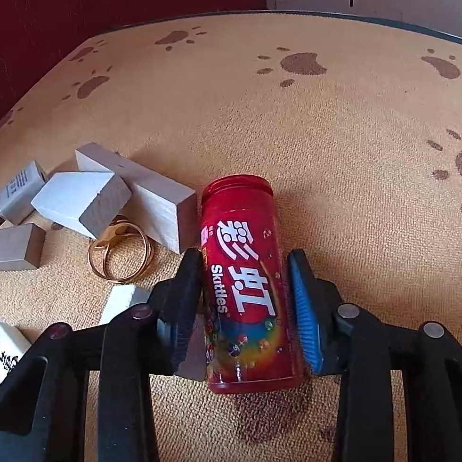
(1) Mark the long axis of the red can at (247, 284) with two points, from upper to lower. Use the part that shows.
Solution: (234, 175) and (260, 391)
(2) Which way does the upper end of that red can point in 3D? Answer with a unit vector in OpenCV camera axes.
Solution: (-0.08, -0.88, 0.46)
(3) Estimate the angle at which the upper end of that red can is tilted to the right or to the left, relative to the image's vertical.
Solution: 7 degrees left
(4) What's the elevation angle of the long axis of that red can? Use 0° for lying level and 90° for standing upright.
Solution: 2 degrees
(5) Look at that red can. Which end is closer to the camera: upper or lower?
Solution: lower
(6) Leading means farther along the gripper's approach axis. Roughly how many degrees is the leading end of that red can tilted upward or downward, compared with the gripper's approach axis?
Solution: 38 degrees up
